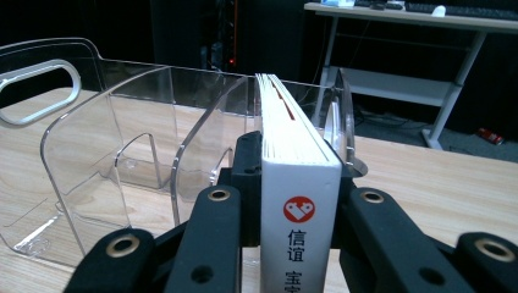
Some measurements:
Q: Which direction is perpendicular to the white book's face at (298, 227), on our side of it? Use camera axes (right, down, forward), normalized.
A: [0.00, 0.30, -0.95]
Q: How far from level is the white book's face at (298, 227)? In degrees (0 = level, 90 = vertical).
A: 76 deg
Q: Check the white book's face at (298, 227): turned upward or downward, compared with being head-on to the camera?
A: Downward
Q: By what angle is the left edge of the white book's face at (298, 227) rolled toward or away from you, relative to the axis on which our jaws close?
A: 0 deg
